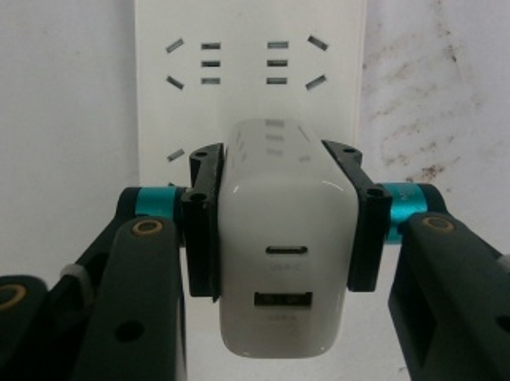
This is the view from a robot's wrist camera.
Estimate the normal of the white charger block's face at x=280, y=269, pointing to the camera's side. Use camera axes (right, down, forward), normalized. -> [0.00, 0.35, -0.94]
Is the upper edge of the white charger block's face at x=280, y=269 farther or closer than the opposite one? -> Closer.
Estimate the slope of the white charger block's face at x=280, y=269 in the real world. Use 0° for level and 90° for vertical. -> 14°.
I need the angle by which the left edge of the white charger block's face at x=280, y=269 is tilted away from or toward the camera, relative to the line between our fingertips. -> Away from the camera by 2°.
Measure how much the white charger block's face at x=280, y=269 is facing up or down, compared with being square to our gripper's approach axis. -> Down by 2°.
